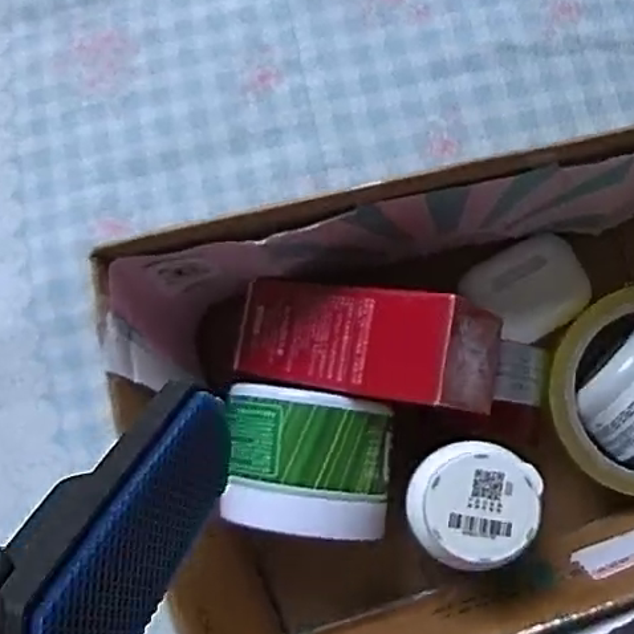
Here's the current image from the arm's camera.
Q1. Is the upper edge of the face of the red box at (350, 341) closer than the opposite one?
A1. No

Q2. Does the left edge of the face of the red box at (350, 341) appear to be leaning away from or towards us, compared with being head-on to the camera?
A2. Away

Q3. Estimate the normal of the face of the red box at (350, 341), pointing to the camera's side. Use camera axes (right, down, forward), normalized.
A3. x=-0.62, y=-0.20, z=-0.76

